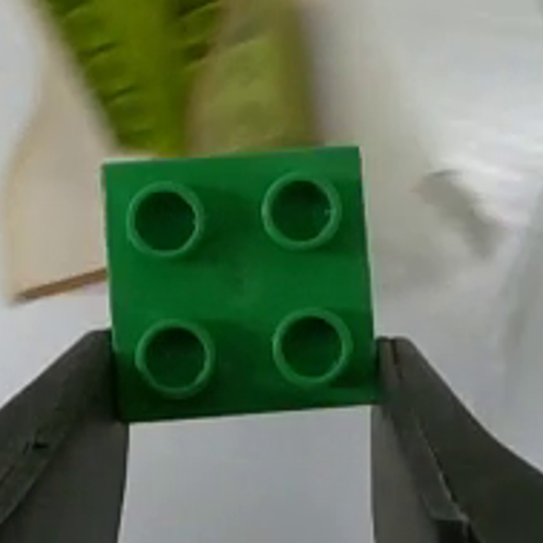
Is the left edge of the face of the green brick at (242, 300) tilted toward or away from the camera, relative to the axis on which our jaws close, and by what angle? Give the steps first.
Normal (right, down, forward): (-0.01, -0.03, -1.00)
Line between the fingertips: (1.00, 0.00, -0.03)
Result: toward by 1°

